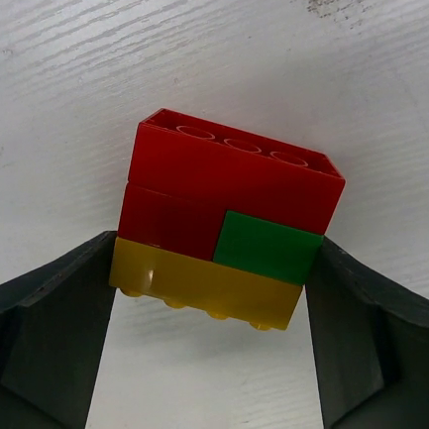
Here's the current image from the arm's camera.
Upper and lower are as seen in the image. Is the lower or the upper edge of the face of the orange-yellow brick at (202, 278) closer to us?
The upper edge.

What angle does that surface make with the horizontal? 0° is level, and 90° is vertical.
3 degrees.

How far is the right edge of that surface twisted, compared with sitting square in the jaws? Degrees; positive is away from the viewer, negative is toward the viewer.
-1

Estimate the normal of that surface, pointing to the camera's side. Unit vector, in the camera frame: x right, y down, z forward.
(-0.05, 0.33, -0.94)

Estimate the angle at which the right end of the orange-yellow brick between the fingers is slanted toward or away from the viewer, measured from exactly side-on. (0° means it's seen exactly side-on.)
4 degrees away from the viewer.

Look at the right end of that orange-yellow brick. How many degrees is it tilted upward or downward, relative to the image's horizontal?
14 degrees downward.

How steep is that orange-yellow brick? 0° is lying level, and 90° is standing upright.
0 degrees.

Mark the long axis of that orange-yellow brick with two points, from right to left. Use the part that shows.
(297, 310) and (109, 262)

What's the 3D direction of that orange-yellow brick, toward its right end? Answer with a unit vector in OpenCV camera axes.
(0.97, 0.25, 0.05)

